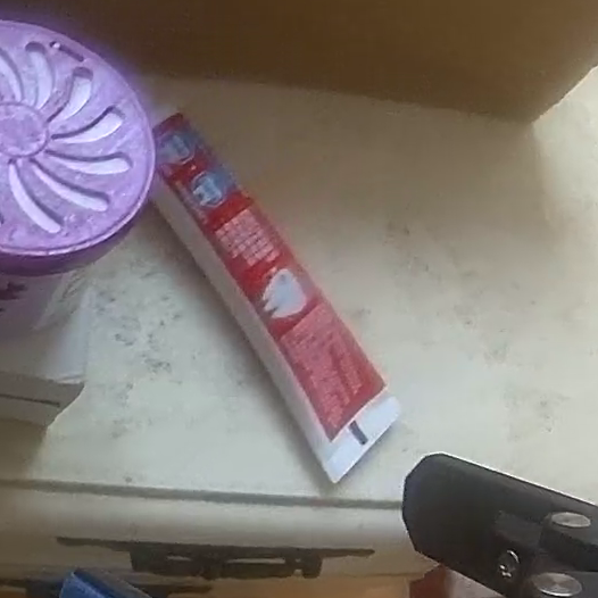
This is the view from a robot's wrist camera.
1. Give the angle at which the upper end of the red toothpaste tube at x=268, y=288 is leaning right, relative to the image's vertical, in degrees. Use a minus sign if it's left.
-34
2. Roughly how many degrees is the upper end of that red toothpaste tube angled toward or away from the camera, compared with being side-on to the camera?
Toward by 3 degrees
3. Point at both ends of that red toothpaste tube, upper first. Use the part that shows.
x=149, y=126 and x=372, y=458
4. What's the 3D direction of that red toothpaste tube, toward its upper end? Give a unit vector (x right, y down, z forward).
x=-0.57, y=-0.82, z=-0.09
